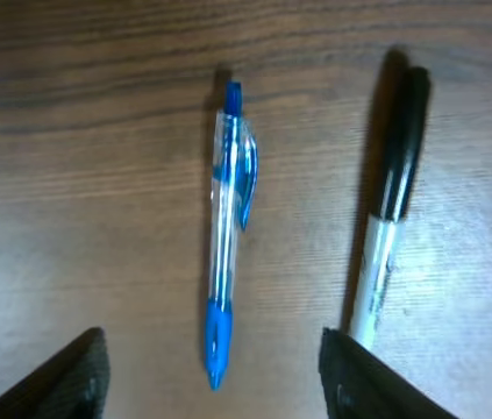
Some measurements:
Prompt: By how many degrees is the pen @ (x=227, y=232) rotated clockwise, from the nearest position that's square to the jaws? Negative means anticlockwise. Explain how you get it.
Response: Ends: lower (x=211, y=389); upper (x=241, y=82)
Axis, upper to lower (right, down, forward): (-0.11, 0.90, 0.42)
Fingers: (-0.06, -0.42, 0.91)
Result: 4

